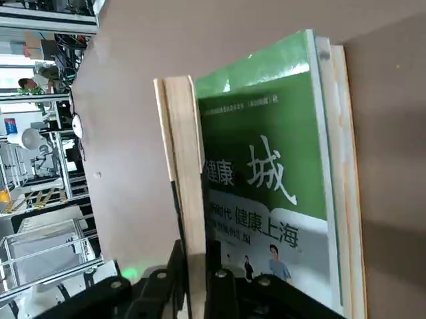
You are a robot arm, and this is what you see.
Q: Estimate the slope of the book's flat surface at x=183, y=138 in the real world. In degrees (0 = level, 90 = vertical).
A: 67°
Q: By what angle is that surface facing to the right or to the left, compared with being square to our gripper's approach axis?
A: 11° to the right
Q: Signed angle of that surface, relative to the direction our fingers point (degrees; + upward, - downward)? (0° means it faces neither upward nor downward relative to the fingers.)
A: -6
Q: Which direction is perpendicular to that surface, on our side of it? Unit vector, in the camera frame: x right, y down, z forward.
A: [0.18, 0.22, -0.96]
